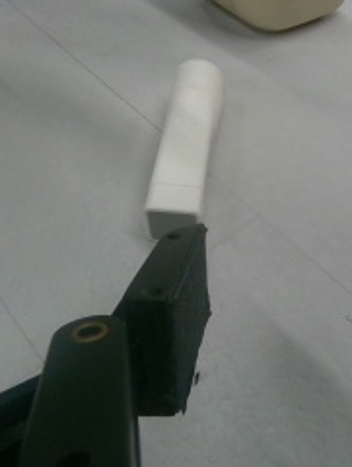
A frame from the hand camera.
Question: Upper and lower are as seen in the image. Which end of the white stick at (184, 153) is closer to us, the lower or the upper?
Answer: Lower.

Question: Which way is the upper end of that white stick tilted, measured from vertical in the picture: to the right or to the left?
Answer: Right.

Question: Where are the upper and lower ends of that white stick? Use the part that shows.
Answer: (204, 60) and (166, 240)

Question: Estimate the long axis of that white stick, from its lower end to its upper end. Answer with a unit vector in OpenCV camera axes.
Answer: (0.16, -0.81, 0.56)

